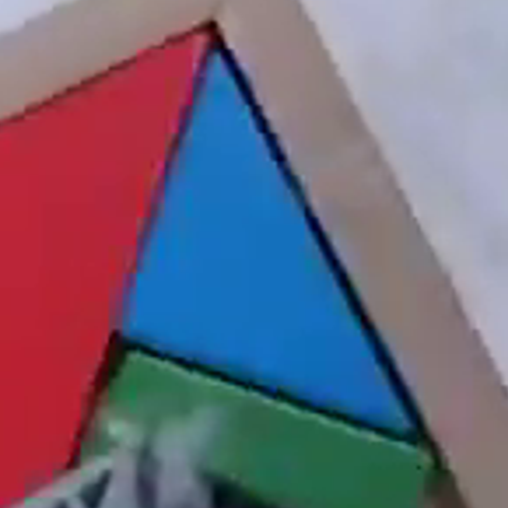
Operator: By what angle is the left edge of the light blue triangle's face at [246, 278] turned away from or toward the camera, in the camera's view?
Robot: Away from the camera by 1 degree.
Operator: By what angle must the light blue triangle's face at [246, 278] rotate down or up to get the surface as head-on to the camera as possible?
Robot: Turn it down by 8 degrees.
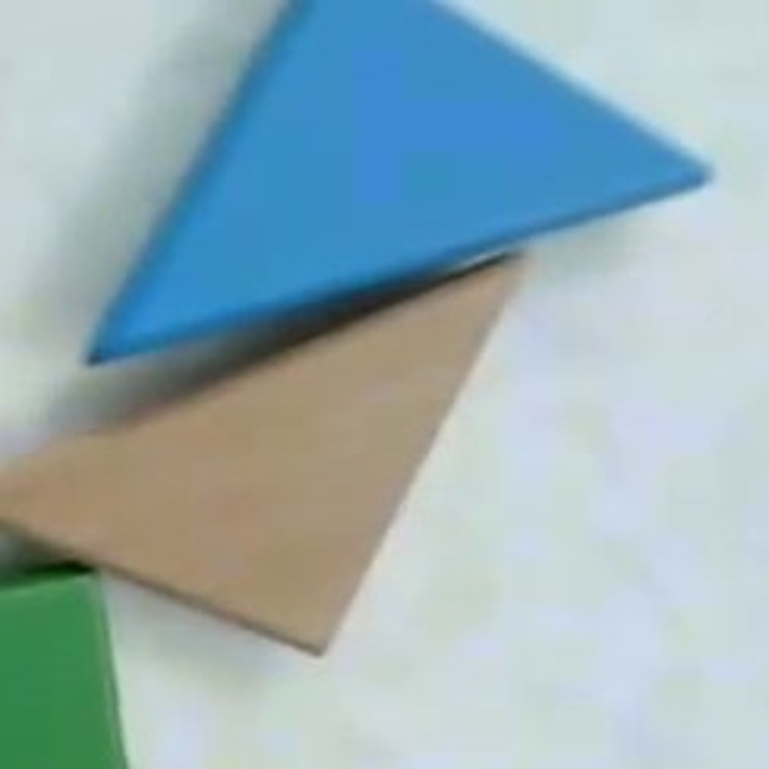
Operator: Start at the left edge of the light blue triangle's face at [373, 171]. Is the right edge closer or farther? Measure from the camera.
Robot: Farther.
